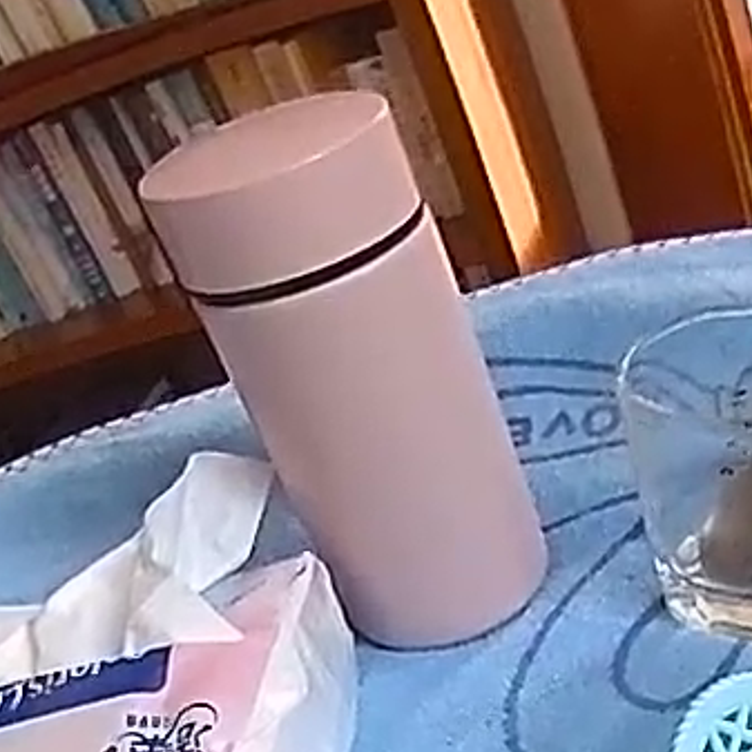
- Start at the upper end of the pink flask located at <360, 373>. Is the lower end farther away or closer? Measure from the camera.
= Farther away.
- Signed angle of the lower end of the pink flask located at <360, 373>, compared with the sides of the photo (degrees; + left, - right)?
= -23
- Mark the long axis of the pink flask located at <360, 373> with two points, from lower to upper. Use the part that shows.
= <469, 637> and <247, 115>
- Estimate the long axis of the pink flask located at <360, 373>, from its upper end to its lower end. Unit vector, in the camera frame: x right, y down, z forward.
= (0.32, 0.81, 0.49)
